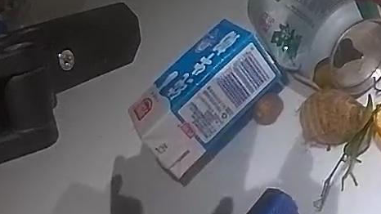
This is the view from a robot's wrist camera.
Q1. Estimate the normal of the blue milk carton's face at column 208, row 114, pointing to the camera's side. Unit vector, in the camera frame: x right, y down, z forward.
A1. x=0.24, y=0.32, z=-0.92

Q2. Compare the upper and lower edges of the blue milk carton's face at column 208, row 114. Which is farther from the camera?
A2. lower

